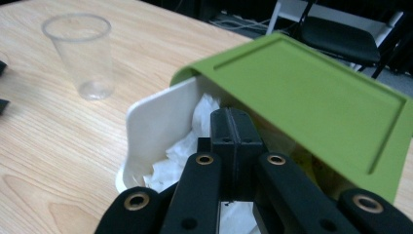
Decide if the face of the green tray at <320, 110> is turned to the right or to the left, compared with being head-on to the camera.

to the right

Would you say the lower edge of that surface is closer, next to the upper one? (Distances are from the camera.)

yes

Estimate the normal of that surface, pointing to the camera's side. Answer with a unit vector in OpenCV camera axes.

x=0.15, y=-0.70, z=-0.70

